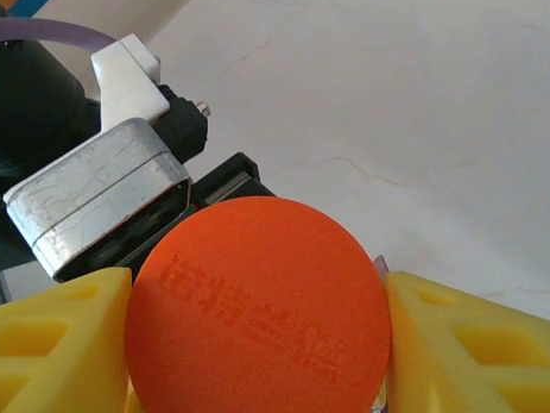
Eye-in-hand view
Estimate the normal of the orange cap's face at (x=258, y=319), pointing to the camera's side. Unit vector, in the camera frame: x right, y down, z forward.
(0.06, -0.29, -0.95)
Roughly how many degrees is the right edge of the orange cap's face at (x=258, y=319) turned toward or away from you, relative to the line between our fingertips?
Away by 1 degree
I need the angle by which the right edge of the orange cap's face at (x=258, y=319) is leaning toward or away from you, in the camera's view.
Away by 2 degrees
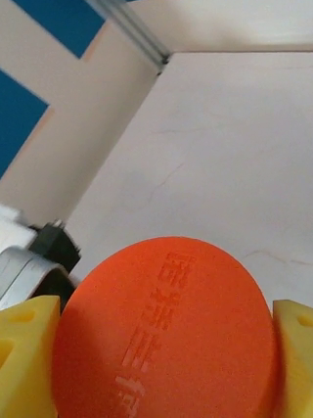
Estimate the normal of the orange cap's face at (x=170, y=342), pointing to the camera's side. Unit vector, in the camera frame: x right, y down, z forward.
(-0.13, -0.60, -0.79)
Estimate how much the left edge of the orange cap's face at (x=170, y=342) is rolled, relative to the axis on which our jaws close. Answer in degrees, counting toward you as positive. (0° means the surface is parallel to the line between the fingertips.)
-6
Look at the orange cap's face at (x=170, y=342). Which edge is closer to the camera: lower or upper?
Lower
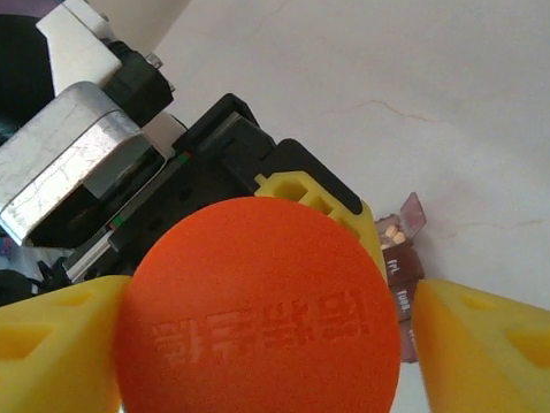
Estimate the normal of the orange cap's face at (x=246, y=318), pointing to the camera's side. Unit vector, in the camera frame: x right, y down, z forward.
(-0.02, -0.19, -0.98)
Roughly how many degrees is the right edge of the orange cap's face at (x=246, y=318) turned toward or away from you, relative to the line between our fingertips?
Toward by 2 degrees
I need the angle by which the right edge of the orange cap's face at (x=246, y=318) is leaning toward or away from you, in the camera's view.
Toward by 5 degrees
